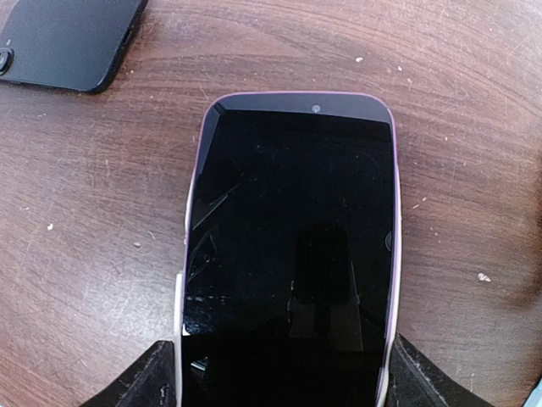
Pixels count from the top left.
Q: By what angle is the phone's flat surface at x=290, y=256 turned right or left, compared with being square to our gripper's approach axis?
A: left by 3°
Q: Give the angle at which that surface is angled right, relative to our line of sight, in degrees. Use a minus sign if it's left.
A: 0
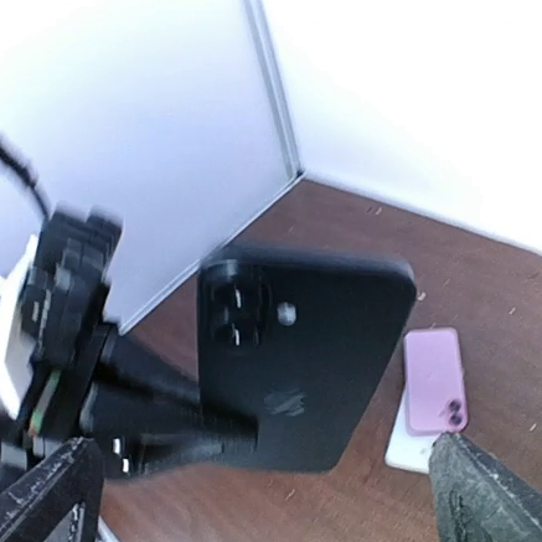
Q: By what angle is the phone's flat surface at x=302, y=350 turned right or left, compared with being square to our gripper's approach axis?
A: left by 2°
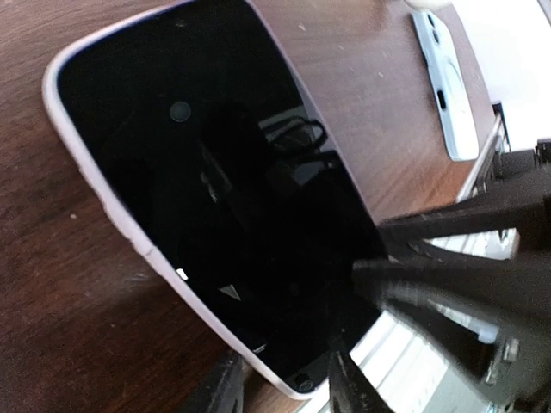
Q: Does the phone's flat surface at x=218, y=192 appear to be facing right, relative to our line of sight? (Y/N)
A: Y
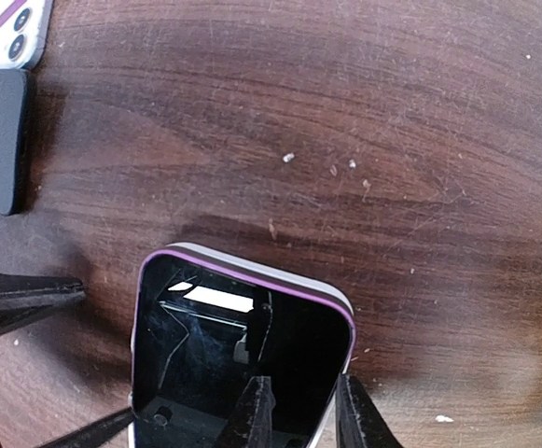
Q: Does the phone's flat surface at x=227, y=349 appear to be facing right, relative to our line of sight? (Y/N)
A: N
